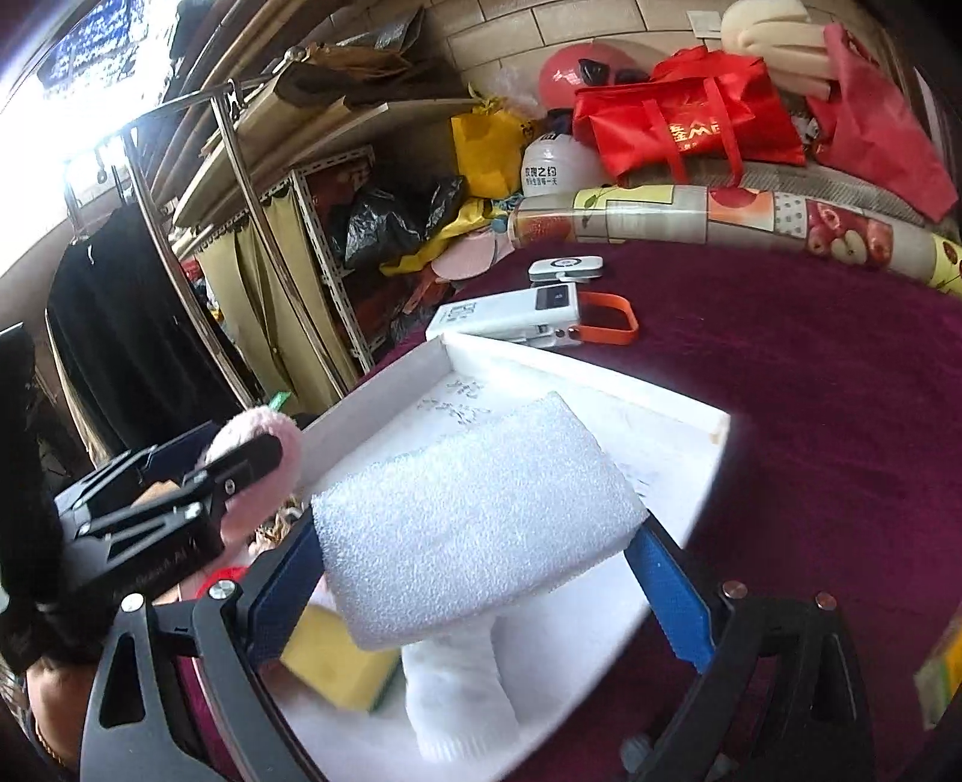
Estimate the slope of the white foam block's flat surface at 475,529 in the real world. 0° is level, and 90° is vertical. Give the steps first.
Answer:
Normal (right, down, forward): (-0.07, -0.60, -0.80)
Up: (-0.25, -0.76, -0.60)
Result: 18 deg
